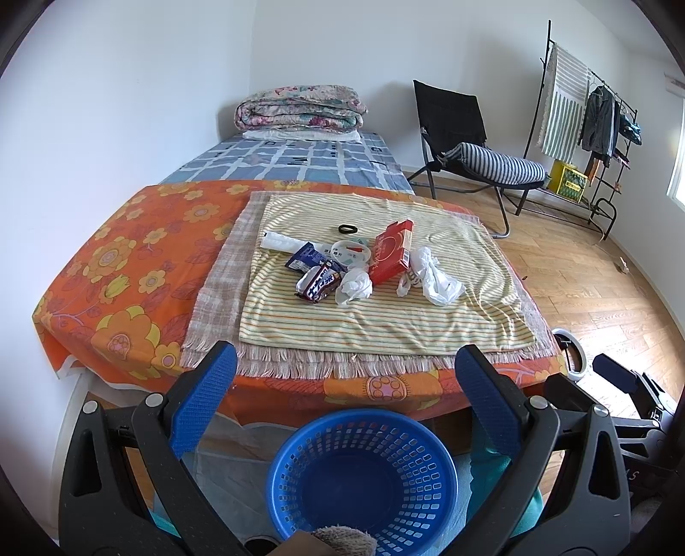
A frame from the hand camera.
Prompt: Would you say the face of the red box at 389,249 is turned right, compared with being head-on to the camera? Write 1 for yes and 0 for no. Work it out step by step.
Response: Normal (right, down, forward): (-0.65, -0.65, -0.39)
Result: 0

